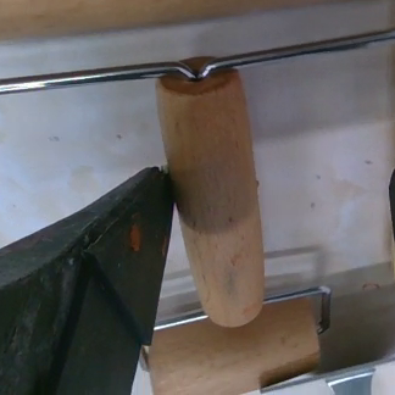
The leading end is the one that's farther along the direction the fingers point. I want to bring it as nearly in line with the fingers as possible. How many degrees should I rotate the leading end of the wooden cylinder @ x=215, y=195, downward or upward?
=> Turn it 68 degrees downward.
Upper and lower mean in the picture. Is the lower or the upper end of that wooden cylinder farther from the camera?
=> The lower end.
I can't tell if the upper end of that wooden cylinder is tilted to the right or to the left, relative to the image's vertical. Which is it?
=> To the left.
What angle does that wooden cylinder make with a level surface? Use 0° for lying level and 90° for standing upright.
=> 7 degrees.
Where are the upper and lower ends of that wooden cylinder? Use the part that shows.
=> x=195, y=72 and x=236, y=326
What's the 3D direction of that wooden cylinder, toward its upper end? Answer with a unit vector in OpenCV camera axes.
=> [-0.16, -0.80, -0.59]
